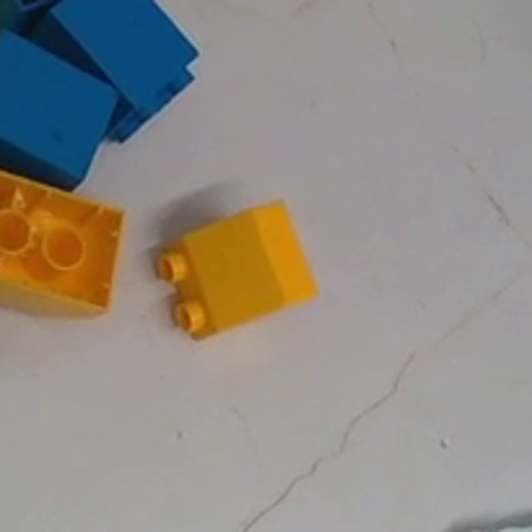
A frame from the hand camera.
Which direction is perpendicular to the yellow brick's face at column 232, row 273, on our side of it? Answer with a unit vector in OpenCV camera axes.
(-0.33, 0.04, -0.94)
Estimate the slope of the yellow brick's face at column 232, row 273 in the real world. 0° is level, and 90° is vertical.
53 degrees
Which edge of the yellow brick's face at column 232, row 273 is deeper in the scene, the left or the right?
Left
